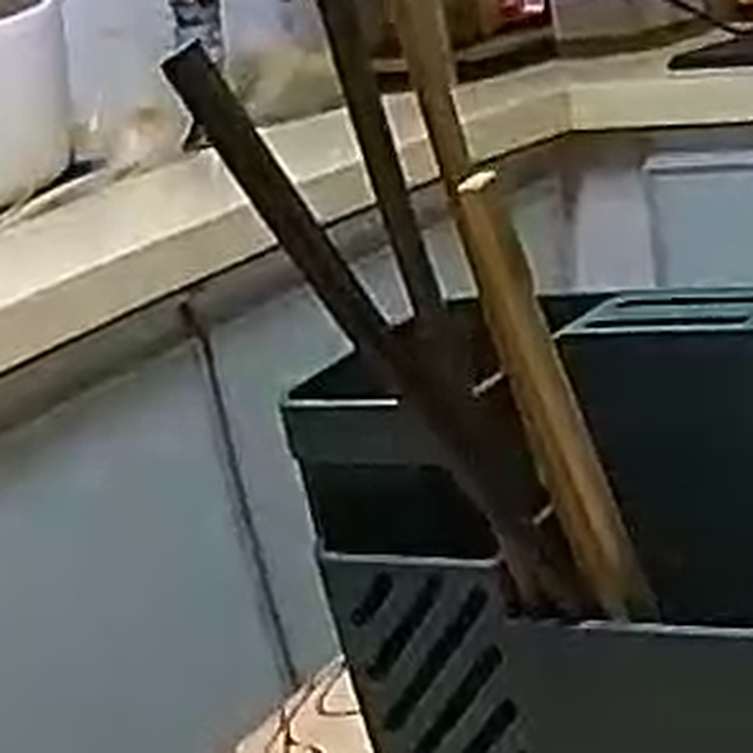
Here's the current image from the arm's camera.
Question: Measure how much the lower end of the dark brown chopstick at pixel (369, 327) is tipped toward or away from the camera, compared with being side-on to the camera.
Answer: away by 23°

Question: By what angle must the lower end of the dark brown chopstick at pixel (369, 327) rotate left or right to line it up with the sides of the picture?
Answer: turn it left by 37°

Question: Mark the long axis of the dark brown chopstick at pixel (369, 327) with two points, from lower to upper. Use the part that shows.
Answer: (579, 595) and (174, 51)

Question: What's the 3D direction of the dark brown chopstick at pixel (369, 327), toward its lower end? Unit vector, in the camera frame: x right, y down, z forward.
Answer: x=0.58, y=0.71, z=0.40

